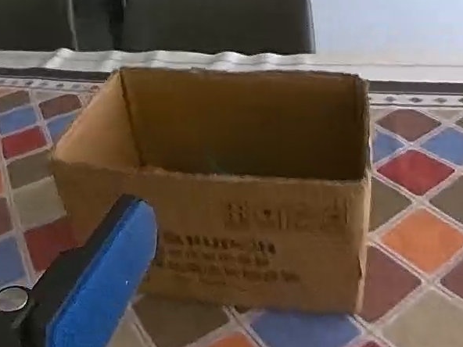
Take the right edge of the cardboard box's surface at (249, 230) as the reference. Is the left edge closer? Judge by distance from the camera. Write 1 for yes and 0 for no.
0
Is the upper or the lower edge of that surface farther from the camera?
Lower
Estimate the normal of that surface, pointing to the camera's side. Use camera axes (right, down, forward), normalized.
x=-0.23, y=0.64, z=-0.73
